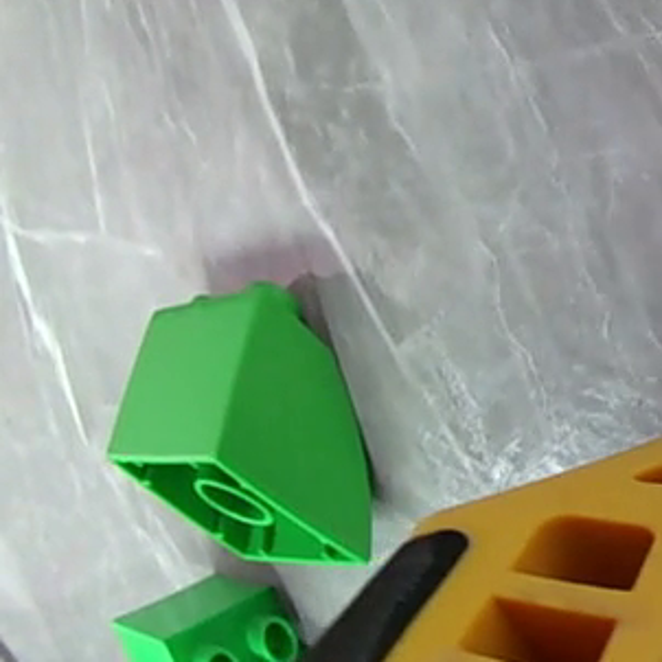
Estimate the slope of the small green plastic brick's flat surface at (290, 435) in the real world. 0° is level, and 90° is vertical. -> 89°
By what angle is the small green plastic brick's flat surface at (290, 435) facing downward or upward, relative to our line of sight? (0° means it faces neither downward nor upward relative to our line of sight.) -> Upward by 11°
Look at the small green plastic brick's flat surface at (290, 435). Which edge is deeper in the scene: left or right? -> The right edge
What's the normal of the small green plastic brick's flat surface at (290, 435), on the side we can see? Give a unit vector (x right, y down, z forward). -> x=0.70, y=-0.20, z=-0.69
